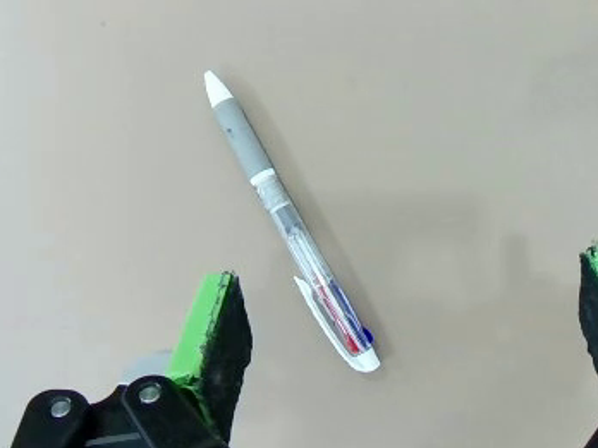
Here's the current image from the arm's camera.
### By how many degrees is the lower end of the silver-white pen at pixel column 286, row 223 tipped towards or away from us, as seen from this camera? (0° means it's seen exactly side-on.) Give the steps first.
Ends: lower column 369, row 373; upper column 210, row 70
Axis, upper to lower (right, down, forward): x=0.46, y=0.88, z=-0.05
Result: 4 degrees towards us

